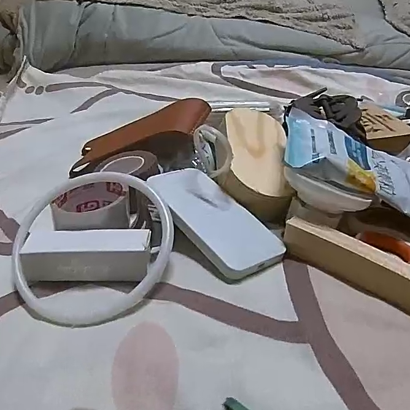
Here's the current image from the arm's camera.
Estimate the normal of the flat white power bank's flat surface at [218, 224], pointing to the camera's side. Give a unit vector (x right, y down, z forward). (0.20, -0.79, -0.57)
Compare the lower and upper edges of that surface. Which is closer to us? Lower
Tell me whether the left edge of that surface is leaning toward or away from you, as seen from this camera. Toward
